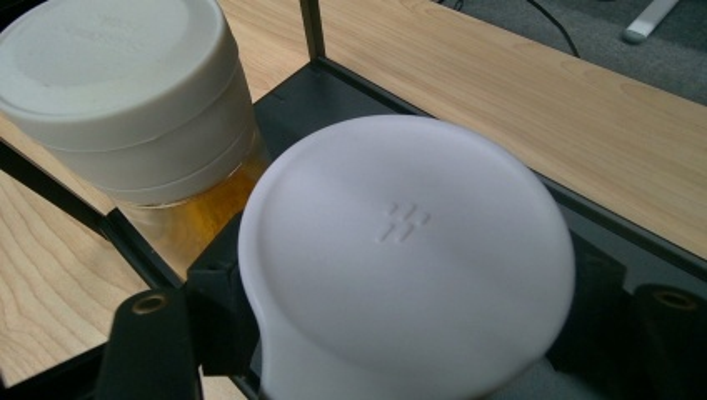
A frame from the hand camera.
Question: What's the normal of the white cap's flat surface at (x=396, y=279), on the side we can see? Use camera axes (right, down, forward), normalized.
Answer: [-0.01, -0.53, -0.85]

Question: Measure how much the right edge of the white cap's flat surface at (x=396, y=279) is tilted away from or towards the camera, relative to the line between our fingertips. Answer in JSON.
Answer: {"direction": "towards", "degrees": 1}

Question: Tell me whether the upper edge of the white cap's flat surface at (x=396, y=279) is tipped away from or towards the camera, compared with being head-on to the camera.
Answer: away

